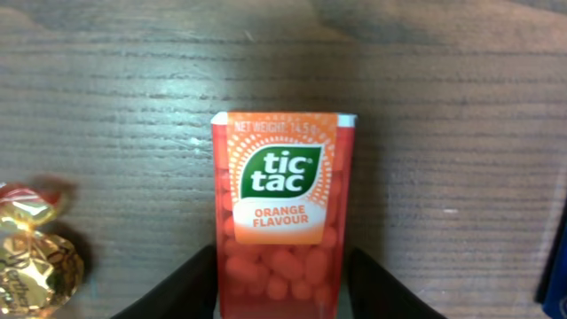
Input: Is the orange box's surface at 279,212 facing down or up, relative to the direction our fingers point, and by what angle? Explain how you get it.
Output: Normal (right, down, forward): [0.06, 0.17, -0.98]
Fingers: [0.05, -0.45, 0.89]
Result: up by 17 deg
